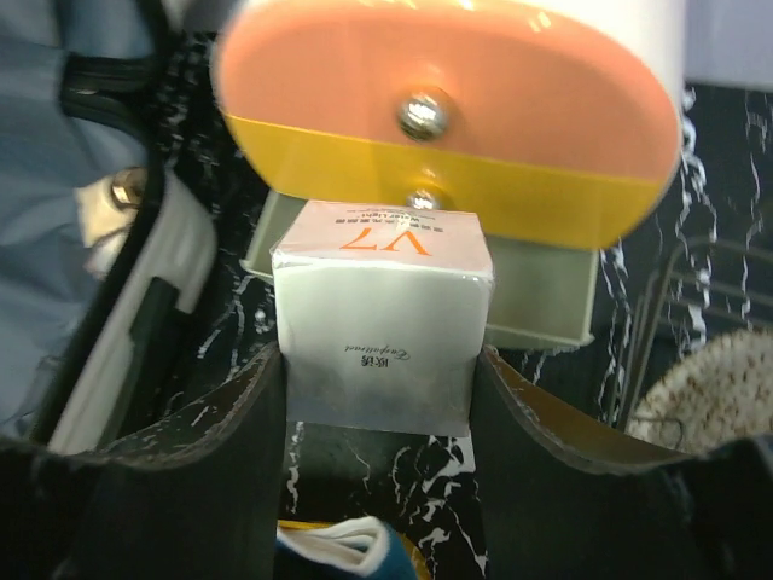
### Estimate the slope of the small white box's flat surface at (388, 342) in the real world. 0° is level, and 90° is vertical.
41°.

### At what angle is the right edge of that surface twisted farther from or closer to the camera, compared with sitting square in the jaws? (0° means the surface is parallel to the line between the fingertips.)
Closer by 1°.

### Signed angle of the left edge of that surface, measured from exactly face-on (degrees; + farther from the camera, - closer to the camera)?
2

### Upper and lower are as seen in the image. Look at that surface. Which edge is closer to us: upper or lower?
Upper.

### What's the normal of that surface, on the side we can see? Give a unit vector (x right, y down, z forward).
[-0.03, 0.41, -0.91]

